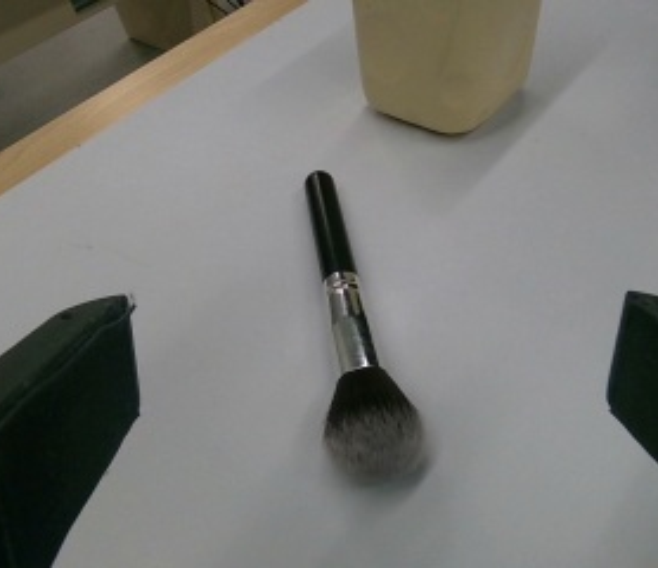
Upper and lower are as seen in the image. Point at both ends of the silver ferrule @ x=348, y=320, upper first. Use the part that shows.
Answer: x=338, y=272 and x=358, y=369
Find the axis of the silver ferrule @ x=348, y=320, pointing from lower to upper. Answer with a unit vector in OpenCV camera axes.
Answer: (-0.13, -0.73, 0.67)
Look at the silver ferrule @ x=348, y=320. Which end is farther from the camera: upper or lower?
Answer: The upper end.
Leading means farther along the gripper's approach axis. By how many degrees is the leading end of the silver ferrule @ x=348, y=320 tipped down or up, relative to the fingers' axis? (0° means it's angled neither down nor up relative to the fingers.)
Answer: 30 deg up.
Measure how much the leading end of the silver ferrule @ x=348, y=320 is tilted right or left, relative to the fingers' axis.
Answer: 8 deg left.
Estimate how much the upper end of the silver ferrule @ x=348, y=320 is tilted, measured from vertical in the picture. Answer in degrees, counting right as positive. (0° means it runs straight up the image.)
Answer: -12
